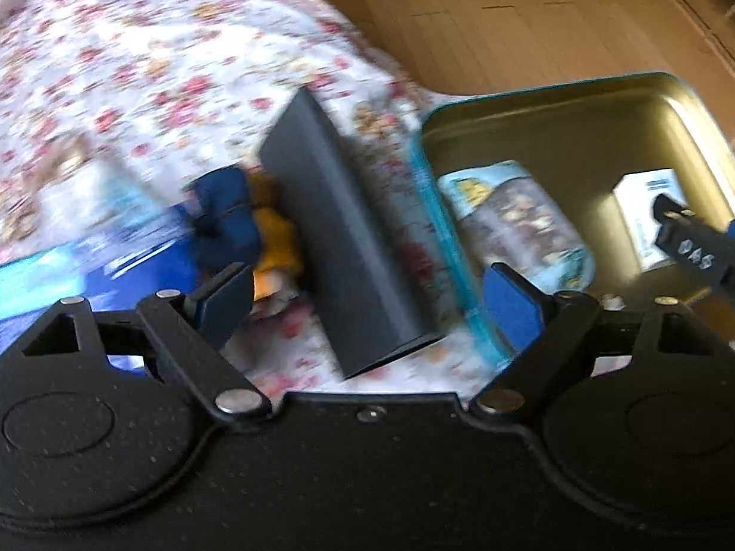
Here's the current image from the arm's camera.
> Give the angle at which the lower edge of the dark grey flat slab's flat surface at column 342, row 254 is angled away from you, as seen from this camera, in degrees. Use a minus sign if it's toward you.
7
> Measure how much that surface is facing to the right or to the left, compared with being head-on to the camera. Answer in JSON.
{"direction": "left", "degrees": 50}
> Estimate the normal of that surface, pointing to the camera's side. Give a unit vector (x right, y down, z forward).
x=-0.72, y=0.12, z=-0.68
